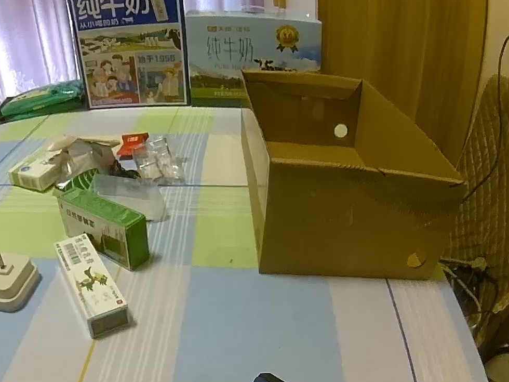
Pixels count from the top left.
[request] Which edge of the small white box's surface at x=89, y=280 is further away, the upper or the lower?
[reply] upper
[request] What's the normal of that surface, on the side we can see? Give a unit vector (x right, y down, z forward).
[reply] (0.07, -0.87, -0.49)
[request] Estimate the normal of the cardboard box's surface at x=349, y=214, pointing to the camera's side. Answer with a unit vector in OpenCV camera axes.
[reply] (0.08, 0.51, -0.86)
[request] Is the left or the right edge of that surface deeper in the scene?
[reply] right
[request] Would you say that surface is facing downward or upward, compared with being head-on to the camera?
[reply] down
